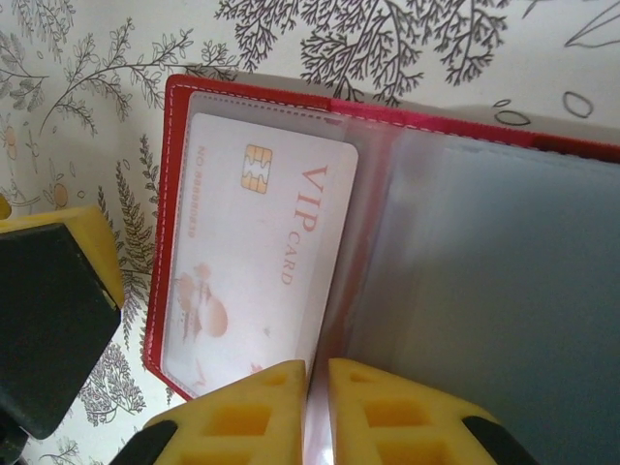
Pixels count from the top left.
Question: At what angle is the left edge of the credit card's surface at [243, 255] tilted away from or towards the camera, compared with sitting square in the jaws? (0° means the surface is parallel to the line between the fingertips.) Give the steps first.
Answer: Normal (right, down, forward): x=-0.53, y=0.13, z=-0.84
Line between the fingertips: x=1.00, y=-0.02, z=-0.01
Result: 32 degrees away

